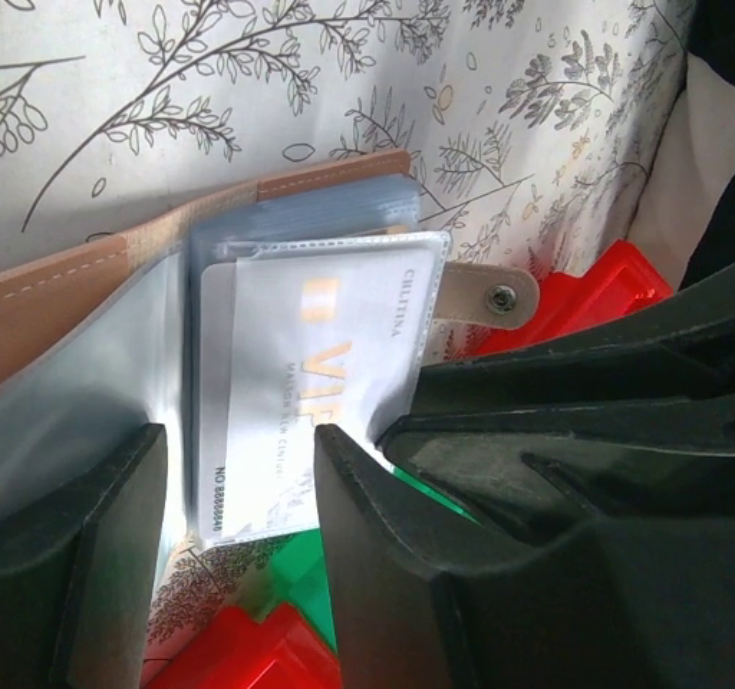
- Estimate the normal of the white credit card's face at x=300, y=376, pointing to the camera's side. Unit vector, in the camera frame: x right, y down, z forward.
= [0.52, 0.54, -0.66]
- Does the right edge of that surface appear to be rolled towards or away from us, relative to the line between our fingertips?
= Away.
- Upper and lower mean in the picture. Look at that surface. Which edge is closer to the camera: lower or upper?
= Upper.
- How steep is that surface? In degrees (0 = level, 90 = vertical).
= 20°.
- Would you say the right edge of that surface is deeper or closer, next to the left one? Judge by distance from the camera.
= Deeper.
